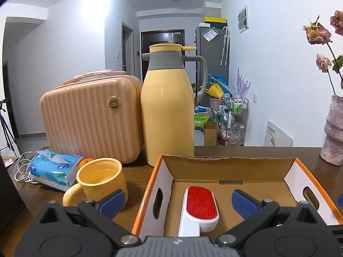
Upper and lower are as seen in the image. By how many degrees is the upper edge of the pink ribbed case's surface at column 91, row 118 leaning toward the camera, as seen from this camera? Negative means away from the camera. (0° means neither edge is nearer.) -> 19
